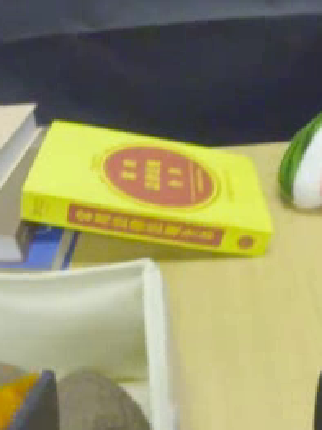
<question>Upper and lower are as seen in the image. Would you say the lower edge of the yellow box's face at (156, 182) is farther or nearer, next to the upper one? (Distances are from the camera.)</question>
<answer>nearer</answer>
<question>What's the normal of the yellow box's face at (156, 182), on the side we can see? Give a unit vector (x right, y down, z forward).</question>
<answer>x=0.22, y=-0.77, z=-0.59</answer>
